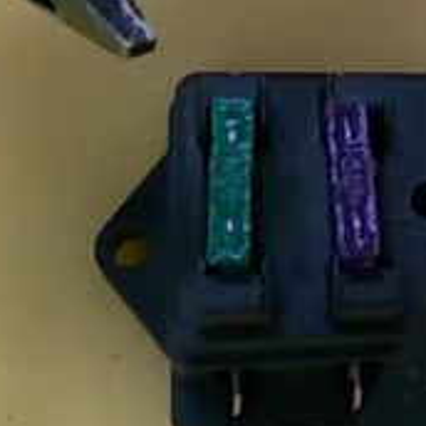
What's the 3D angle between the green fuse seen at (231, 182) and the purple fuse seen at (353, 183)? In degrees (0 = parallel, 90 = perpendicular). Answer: 5 degrees.
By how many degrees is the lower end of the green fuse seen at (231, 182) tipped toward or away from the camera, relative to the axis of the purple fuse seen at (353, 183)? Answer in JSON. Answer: {"direction": "toward", "degrees": 2}
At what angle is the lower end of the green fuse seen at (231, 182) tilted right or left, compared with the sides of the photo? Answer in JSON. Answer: {"direction": "left", "degrees": 2}
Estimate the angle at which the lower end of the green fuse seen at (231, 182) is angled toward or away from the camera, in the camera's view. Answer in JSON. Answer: {"direction": "toward", "degrees": 20}
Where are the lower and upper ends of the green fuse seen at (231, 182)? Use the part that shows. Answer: (228, 266) and (234, 99)
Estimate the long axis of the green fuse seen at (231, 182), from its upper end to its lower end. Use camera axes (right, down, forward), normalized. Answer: x=-0.03, y=0.95, z=-0.32
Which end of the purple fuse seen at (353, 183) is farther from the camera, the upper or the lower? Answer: Upper.
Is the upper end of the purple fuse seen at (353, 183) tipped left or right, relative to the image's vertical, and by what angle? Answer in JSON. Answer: {"direction": "left", "degrees": 5}
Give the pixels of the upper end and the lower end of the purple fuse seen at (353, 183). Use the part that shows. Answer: (346, 98) and (360, 269)
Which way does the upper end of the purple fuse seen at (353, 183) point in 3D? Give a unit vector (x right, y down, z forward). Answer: x=-0.04, y=-0.96, z=0.28
